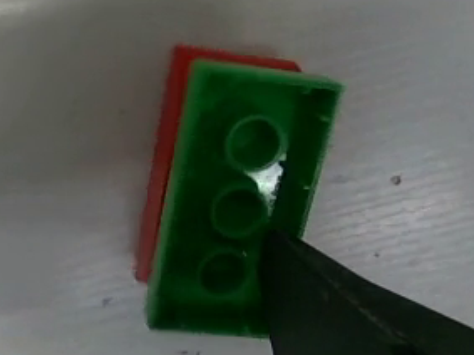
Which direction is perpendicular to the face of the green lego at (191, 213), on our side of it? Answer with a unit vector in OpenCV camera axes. [0.24, 0.32, -0.92]
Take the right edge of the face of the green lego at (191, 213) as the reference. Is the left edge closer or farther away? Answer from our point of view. closer
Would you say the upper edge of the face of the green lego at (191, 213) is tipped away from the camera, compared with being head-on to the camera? no
